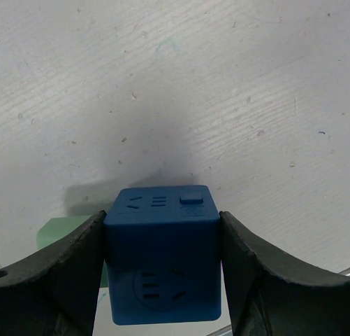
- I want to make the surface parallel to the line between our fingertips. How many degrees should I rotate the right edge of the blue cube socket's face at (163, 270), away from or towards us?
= turn it towards us by 1°
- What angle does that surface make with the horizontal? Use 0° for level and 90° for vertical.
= 7°
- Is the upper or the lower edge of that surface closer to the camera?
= upper
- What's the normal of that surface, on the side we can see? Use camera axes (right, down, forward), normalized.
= x=0.02, y=0.19, z=-0.98
